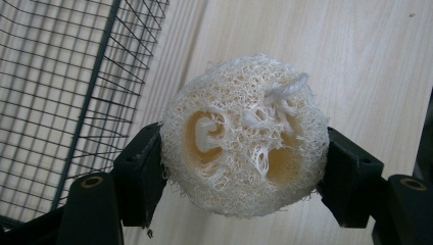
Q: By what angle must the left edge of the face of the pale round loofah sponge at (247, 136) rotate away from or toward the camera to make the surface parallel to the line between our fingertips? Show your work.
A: Normal (right, down, forward): (0.02, 0.06, -1.00)
Line between the fingertips: (1.00, 0.00, 0.00)
Result: Turn it 1° away from the camera
